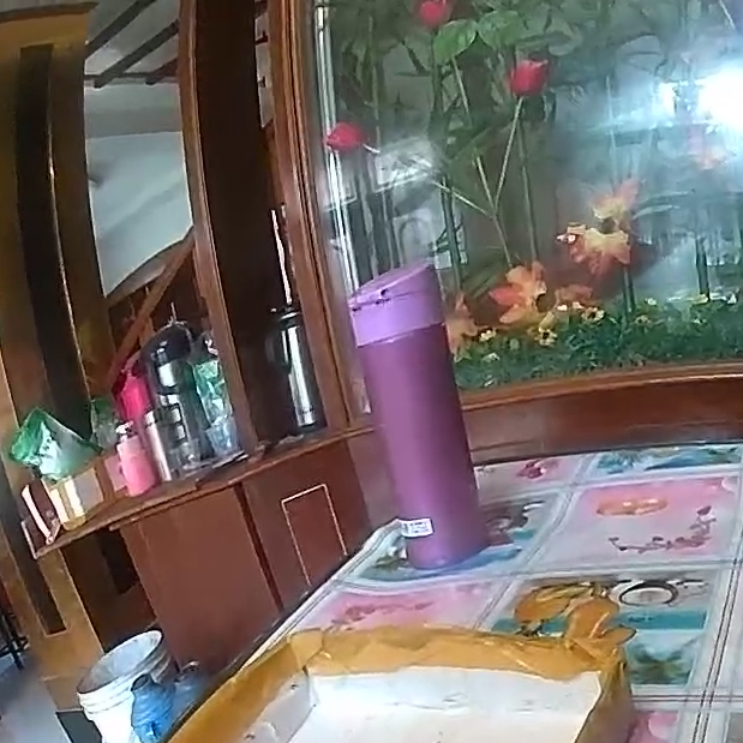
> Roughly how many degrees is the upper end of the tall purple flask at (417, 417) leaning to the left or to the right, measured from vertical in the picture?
13 deg left
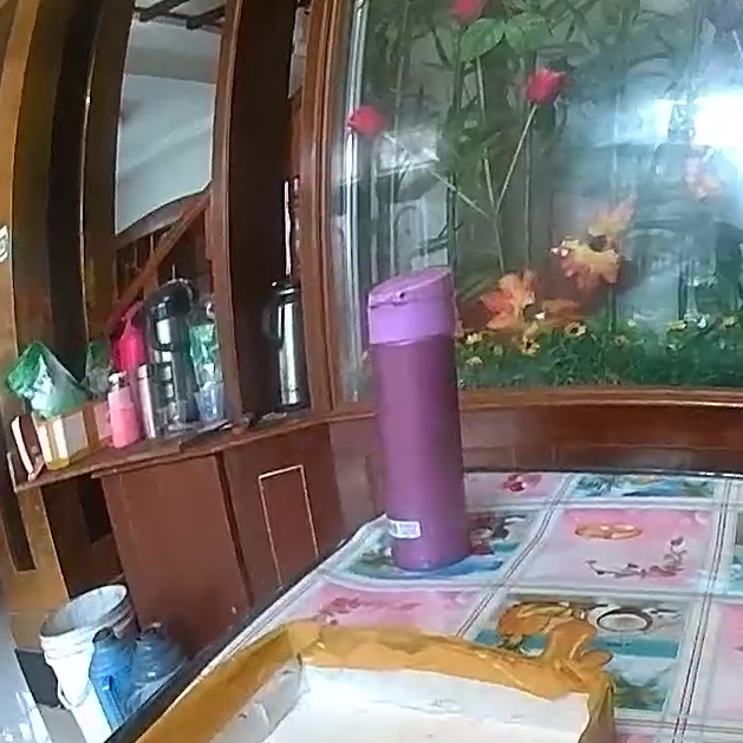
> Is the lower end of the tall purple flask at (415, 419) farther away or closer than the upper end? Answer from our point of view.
farther away
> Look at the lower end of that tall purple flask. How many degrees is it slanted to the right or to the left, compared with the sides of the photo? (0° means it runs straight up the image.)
4 deg right
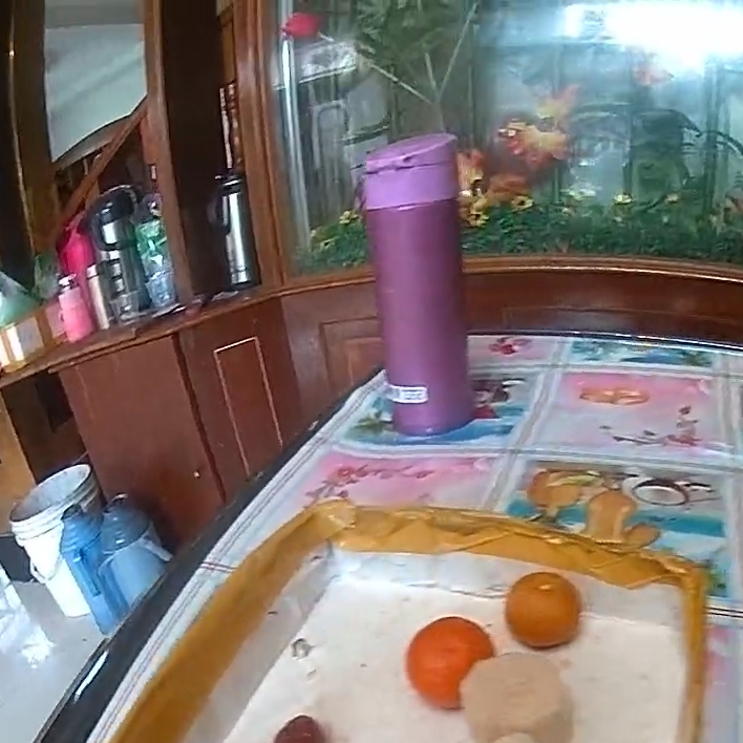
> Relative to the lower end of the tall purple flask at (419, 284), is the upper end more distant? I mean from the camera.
no
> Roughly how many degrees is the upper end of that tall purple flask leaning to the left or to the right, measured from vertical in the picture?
7 deg left
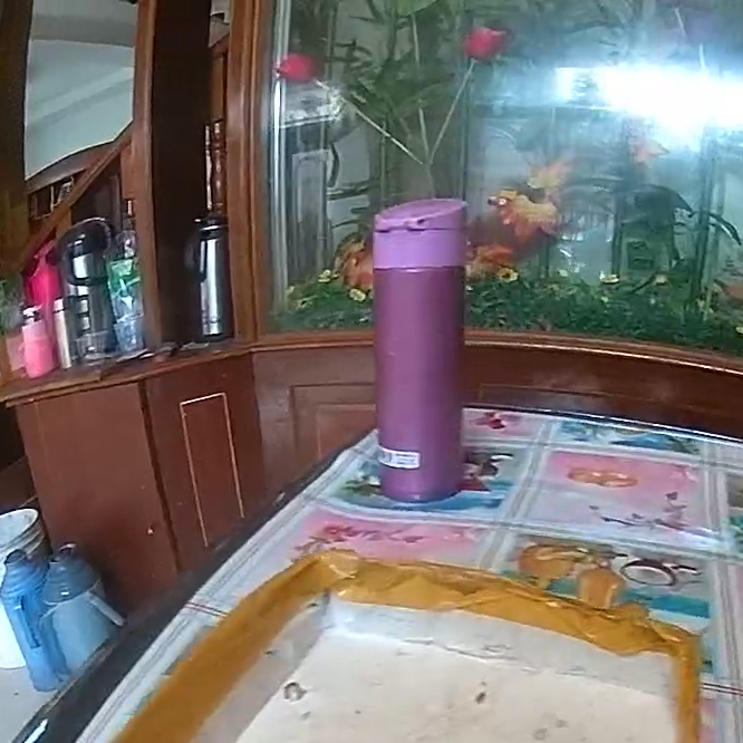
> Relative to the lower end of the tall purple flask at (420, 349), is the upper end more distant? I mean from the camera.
no
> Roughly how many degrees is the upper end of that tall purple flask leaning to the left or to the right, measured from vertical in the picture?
0 deg
